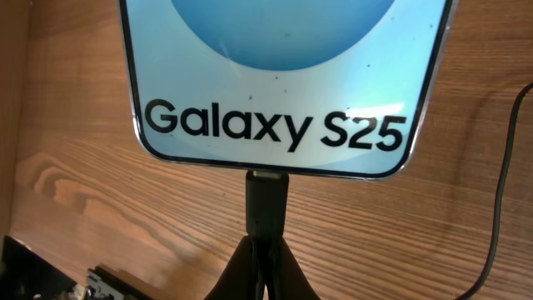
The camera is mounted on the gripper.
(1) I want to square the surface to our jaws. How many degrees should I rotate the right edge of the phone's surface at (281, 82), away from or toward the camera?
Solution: turn it away from the camera by 6 degrees
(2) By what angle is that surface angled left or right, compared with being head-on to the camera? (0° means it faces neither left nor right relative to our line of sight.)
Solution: left by 3 degrees
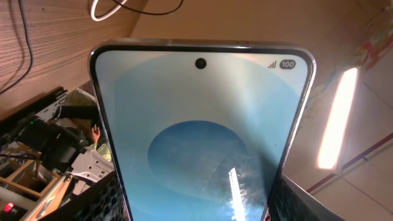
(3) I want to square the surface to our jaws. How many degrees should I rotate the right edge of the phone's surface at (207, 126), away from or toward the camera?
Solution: turn it away from the camera by 1 degree
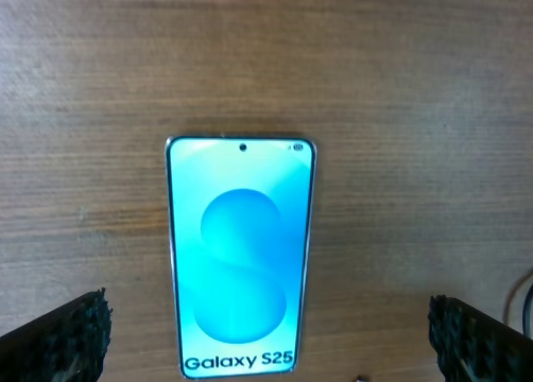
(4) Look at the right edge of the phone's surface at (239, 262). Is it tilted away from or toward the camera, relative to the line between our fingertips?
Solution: away
